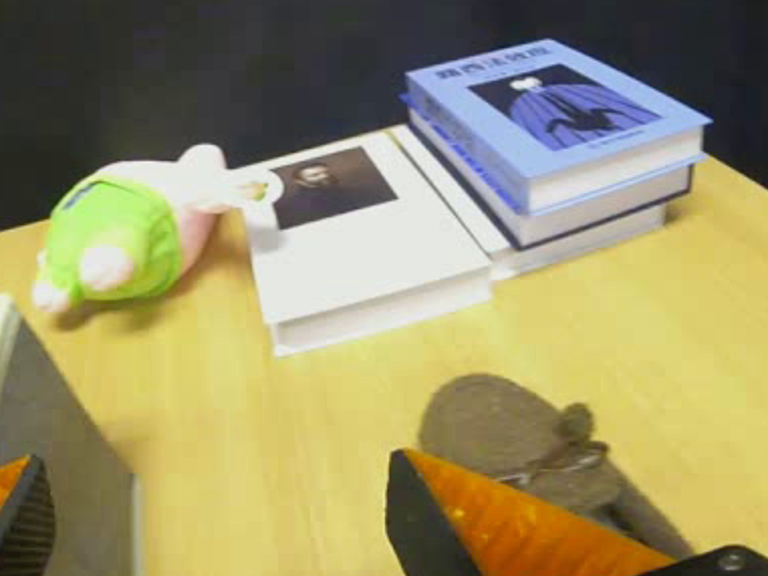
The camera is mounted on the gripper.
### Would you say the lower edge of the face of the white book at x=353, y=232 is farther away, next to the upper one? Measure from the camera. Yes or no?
No.

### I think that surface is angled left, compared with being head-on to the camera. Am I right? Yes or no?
Yes.

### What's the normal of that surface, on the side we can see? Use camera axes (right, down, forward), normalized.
(-0.12, -0.74, -0.66)

